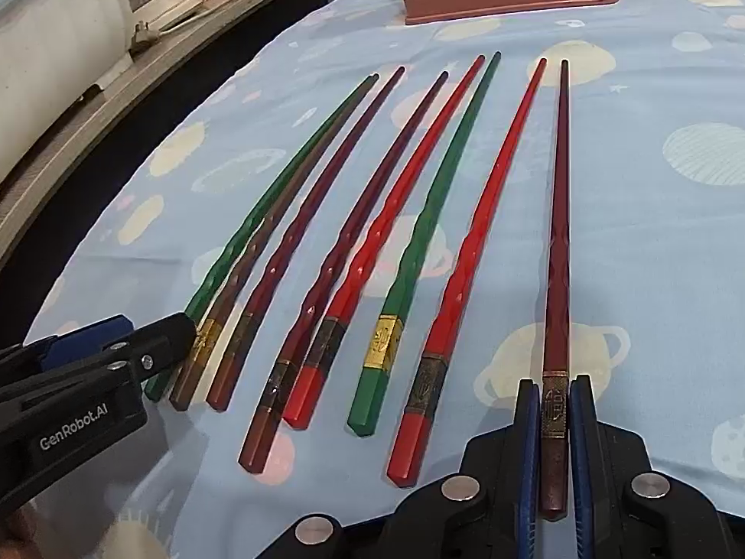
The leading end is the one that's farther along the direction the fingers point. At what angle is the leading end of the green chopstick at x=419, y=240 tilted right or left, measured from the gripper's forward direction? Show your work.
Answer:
Ends: upper x=499, y=52; lower x=357, y=435
Axis, lower to upper (right, down, forward): x=0.31, y=-0.77, z=0.56
Fingers: x=0.36, y=-0.26, z=0.90
Result: Right by 6°.
